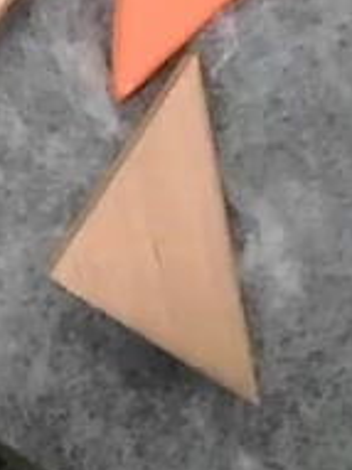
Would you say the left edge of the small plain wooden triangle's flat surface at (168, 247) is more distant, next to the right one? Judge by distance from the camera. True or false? False
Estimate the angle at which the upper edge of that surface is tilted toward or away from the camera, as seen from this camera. Toward by 6 degrees
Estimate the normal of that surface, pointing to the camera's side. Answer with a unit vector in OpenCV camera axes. x=0.23, y=0.09, z=-0.97
